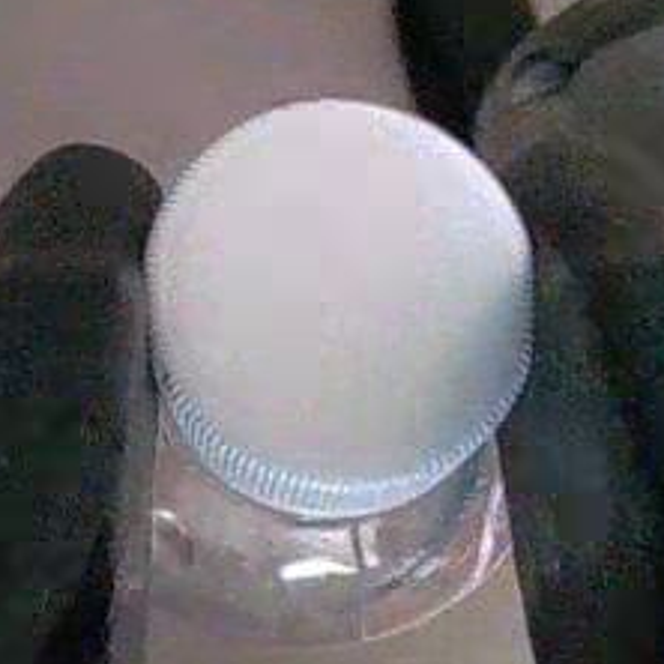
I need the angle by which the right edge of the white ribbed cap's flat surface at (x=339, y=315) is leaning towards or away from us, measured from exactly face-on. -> 4 deg away
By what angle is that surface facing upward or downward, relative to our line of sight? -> 8 deg up
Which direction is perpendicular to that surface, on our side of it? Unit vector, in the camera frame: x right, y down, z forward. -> x=0.06, y=-0.12, z=-0.99
